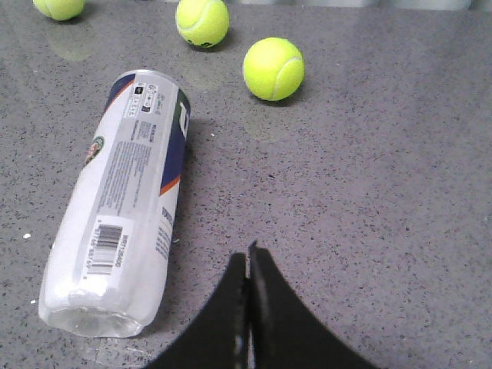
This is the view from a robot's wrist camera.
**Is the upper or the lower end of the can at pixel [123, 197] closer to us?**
the lower end

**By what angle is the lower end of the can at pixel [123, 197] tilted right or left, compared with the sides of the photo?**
14° left

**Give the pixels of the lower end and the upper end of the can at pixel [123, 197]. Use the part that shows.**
[87, 336] and [154, 70]

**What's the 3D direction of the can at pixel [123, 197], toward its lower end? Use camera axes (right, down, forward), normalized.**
[-0.01, 0.80, -0.59]

